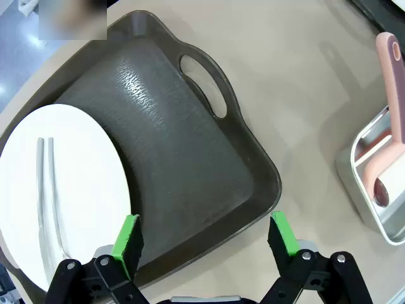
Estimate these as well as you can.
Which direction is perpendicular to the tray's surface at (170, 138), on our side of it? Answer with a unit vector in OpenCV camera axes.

[-0.11, -0.12, -0.99]

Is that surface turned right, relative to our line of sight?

no

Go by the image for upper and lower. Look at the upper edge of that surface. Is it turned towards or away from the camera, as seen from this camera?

away

